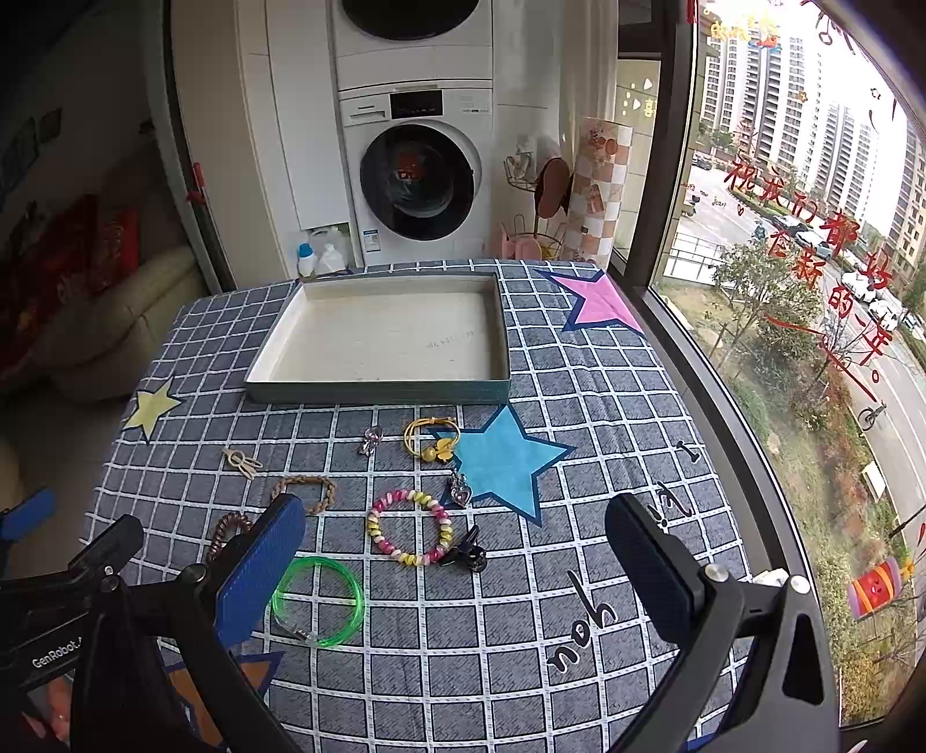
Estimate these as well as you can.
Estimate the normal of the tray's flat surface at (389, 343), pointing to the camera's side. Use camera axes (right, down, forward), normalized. [-0.01, -0.70, -0.72]
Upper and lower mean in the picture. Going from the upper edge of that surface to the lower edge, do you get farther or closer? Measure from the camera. Closer.
